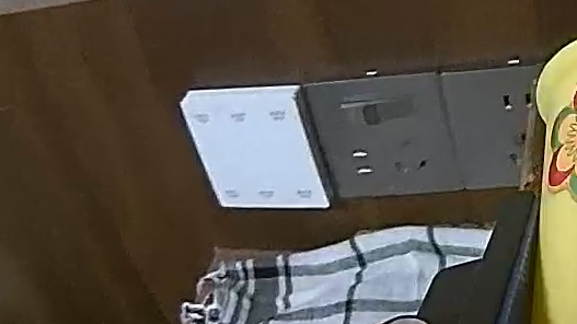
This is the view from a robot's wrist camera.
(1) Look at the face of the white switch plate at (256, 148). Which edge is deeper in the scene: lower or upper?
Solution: The lower edge
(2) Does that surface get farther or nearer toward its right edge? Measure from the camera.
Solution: Nearer
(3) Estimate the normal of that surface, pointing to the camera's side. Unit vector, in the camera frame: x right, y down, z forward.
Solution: x=-0.33, y=0.60, z=-0.73
